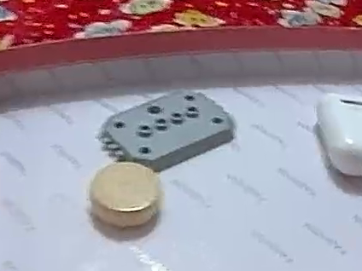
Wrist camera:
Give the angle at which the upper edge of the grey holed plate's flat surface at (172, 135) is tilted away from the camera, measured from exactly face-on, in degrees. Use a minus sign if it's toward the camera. 50
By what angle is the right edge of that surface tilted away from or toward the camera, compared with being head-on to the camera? 5° away from the camera.
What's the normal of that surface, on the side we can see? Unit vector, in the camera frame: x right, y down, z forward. (0.07, -0.77, -0.64)
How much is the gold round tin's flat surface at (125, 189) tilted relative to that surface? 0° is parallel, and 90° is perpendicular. 1°.
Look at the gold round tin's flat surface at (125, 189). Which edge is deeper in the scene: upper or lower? The upper edge.
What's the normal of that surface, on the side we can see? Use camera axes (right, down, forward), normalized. (0.07, -0.75, -0.66)
